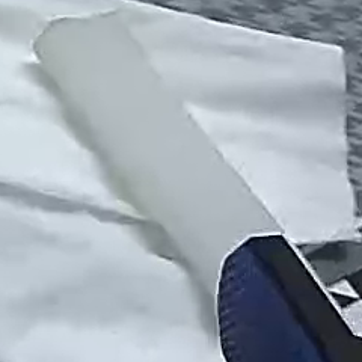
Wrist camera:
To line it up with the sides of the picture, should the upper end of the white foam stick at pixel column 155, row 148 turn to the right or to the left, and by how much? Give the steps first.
Ends: upper column 59, row 16; lower column 249, row 281
Result: Turn it 36 degrees to the right.
